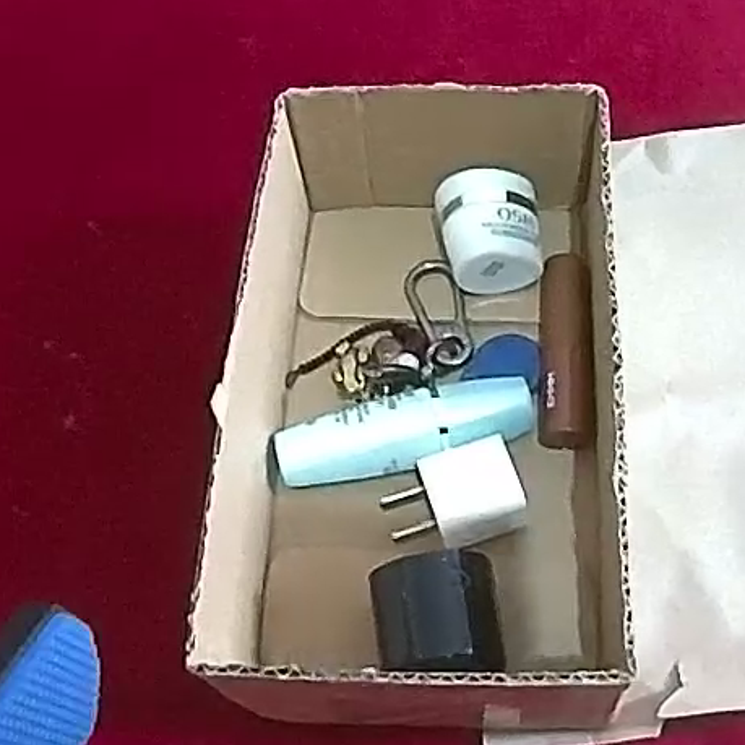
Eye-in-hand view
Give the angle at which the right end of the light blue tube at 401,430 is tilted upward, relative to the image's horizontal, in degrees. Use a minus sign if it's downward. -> 16
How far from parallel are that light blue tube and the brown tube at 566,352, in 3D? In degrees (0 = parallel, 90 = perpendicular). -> 72 degrees.
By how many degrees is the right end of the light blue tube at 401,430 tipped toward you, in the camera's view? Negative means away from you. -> 0
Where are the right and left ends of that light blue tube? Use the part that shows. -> 534,392 and 269,468
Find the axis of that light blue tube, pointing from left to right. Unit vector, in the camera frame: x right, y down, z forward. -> x=0.96, y=-0.27, z=-0.01
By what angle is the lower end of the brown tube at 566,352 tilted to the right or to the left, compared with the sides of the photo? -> To the right by 2 degrees.
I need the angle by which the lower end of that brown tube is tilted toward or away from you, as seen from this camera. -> Toward me by 31 degrees.
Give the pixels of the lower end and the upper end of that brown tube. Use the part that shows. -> 569,450 and 562,253
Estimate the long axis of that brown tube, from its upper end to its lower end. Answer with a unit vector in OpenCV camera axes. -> x=-0.07, y=0.87, z=-0.48
